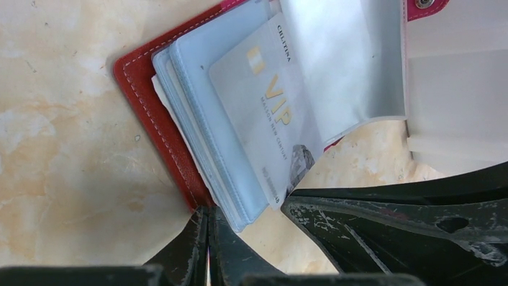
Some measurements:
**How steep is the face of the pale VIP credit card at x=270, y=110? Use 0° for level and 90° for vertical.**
3°.

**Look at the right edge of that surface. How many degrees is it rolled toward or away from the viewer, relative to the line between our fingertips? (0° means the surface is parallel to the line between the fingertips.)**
38° away from the viewer.

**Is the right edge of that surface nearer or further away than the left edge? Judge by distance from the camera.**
Further away.

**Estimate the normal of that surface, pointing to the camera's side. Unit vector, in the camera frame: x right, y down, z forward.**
[0.72, 0.11, -0.69]

